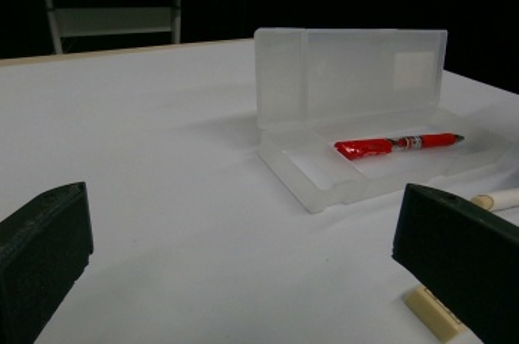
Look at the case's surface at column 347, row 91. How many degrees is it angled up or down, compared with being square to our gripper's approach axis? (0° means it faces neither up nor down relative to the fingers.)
Down by 1°.
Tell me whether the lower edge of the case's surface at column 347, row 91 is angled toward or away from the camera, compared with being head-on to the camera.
Away.
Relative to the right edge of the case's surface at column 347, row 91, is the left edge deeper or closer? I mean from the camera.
Closer.
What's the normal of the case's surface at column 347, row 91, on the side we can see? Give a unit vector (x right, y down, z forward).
[0.53, 0.29, -0.79]
